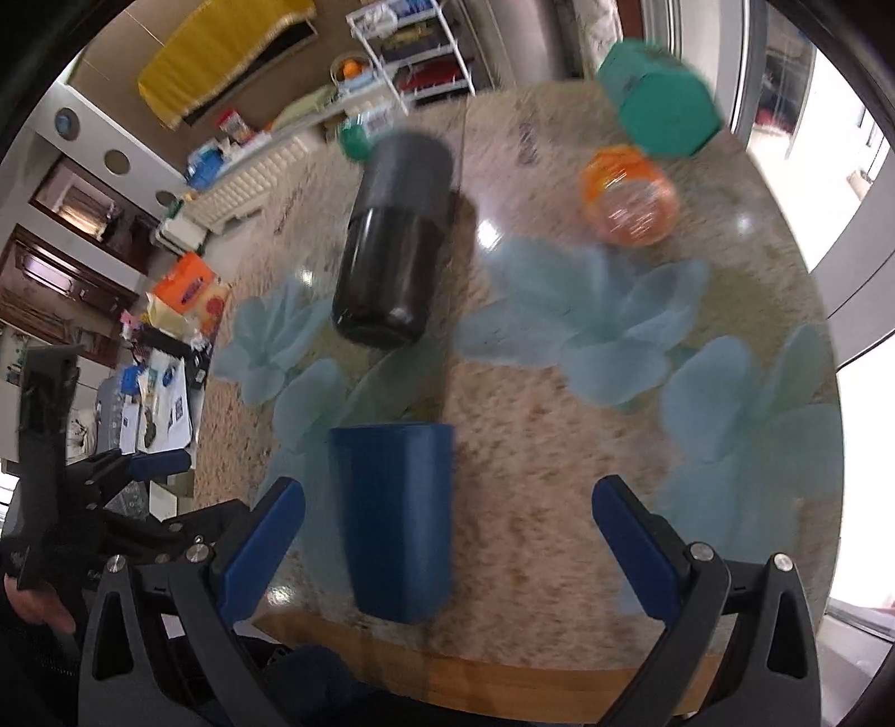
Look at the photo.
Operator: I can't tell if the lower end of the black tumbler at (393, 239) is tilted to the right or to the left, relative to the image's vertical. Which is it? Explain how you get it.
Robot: Ends: lower (375, 348); upper (417, 132)
Result: to the left
